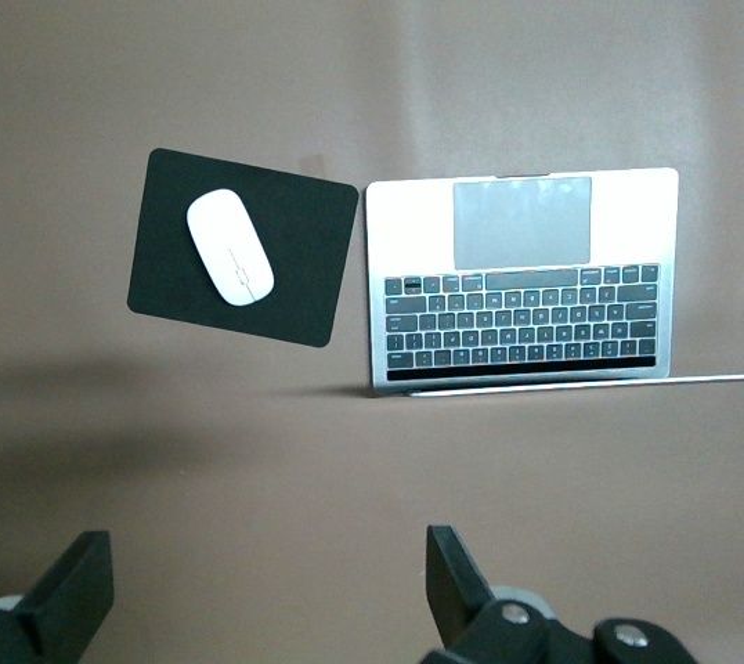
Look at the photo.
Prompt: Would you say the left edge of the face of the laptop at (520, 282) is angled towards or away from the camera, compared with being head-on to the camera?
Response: Towards

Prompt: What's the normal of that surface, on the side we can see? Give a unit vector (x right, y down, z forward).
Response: [0.12, 0.13, -0.98]

